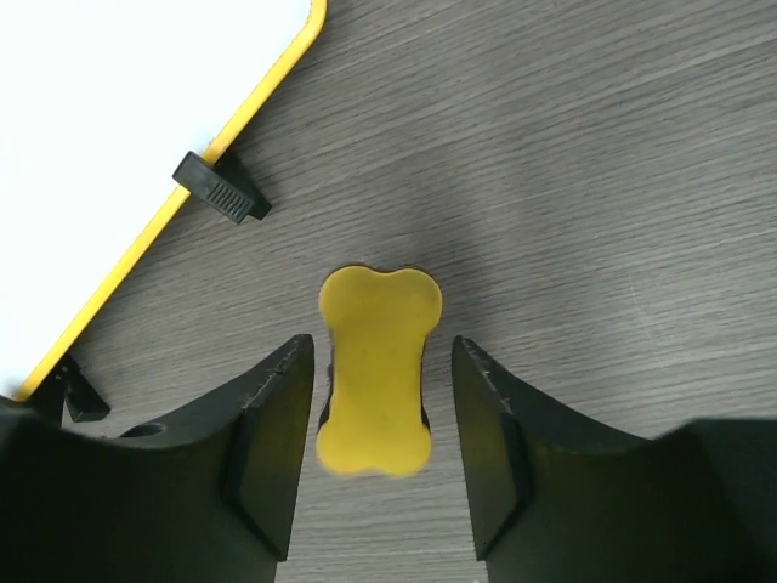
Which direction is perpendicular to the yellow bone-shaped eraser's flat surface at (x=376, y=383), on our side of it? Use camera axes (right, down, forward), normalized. x=0.02, y=0.18, z=-0.98
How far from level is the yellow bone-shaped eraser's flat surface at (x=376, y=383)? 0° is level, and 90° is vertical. 18°
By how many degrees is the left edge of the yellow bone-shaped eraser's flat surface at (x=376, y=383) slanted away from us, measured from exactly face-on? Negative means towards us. 0
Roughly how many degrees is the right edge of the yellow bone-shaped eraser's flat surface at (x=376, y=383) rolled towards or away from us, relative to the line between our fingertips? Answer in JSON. {"direction": "away", "degrees": 1}
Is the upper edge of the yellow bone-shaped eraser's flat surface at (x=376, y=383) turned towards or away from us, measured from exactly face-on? towards
